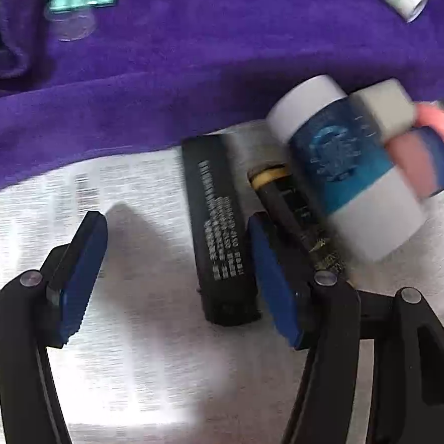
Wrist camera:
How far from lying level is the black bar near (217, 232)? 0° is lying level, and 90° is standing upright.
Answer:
1°
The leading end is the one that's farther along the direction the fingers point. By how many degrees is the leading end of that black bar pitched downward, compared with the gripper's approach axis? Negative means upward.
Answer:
-46
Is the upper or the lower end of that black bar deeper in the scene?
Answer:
Upper
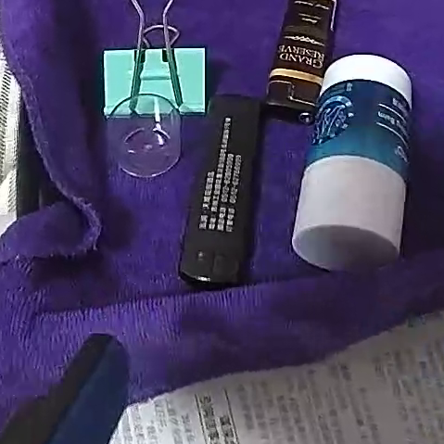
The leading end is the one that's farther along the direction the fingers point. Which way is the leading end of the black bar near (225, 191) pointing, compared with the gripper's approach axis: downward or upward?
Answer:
Up
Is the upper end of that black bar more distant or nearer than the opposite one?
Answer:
More distant
